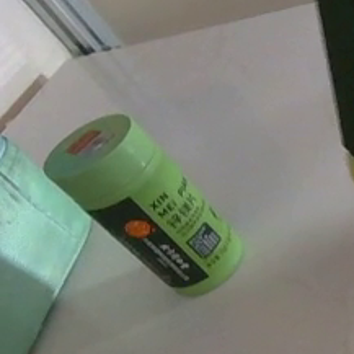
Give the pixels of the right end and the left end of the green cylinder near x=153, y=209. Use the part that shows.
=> x=226, y=279 and x=72, y=132
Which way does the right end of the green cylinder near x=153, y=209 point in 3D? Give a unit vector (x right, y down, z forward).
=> x=0.58, y=0.68, z=0.45
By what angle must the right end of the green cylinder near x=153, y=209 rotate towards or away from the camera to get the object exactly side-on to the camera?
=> Turn it towards the camera by 28°
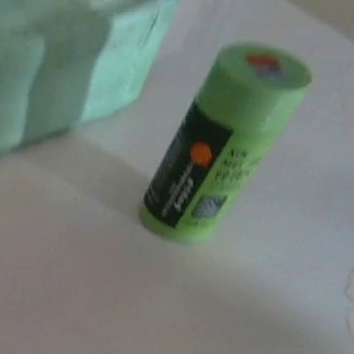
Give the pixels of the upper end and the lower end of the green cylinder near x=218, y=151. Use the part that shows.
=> x=280, y=50 and x=165, y=236
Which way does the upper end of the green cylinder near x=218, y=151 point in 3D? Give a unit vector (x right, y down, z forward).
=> x=0.38, y=-0.78, z=-0.49
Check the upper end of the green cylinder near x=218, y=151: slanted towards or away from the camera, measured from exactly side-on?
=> Towards the camera
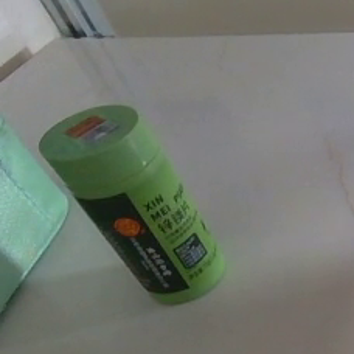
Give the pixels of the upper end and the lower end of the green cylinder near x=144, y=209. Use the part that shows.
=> x=83, y=111 and x=198, y=296
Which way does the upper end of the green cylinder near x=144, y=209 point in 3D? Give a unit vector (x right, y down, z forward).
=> x=-0.38, y=-0.81, z=-0.46
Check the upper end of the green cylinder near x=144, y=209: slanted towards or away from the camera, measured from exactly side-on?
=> Towards the camera
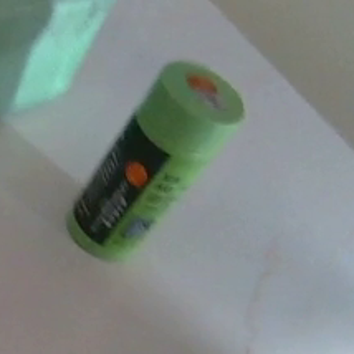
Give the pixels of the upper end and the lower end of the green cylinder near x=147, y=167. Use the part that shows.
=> x=219, y=76 and x=83, y=248
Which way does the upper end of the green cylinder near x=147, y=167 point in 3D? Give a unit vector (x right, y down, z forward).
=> x=0.56, y=-0.69, z=-0.46
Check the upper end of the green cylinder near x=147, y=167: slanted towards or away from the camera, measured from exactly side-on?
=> Towards the camera
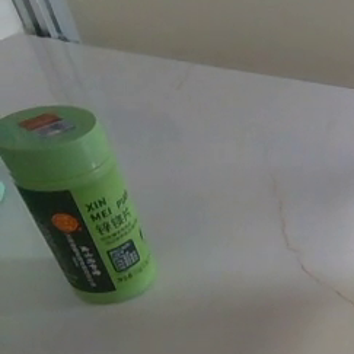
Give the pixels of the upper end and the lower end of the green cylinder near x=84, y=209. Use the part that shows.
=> x=38, y=107 and x=124, y=299
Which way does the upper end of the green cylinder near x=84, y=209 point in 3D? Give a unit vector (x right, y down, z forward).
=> x=-0.20, y=-0.86, z=-0.47
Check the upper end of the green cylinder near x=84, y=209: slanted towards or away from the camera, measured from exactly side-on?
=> Towards the camera
